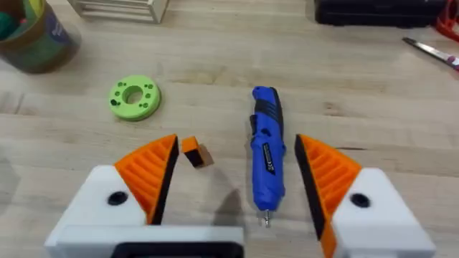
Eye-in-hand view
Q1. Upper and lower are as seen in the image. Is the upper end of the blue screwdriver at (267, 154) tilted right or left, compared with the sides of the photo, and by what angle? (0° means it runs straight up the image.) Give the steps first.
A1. Ends: upper (267, 86); lower (267, 226)
Result: 0°.

